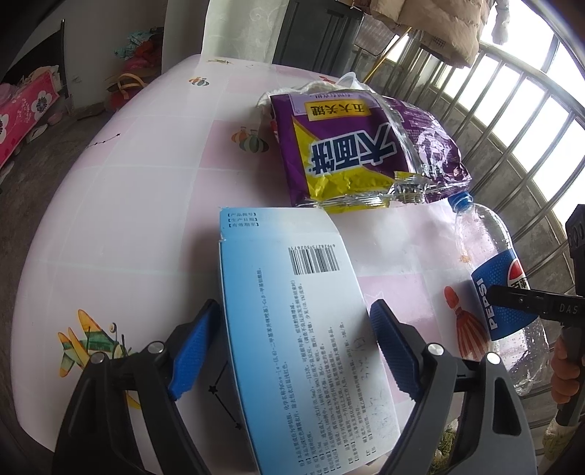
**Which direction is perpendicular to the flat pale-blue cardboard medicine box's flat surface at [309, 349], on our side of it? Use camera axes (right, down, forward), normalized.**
[0.29, -0.57, -0.77]

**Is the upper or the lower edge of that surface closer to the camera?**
the lower edge

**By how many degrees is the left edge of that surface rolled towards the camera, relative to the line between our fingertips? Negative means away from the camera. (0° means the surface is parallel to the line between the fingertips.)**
16

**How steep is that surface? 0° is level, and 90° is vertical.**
2 degrees

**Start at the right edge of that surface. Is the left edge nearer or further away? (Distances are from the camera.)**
nearer

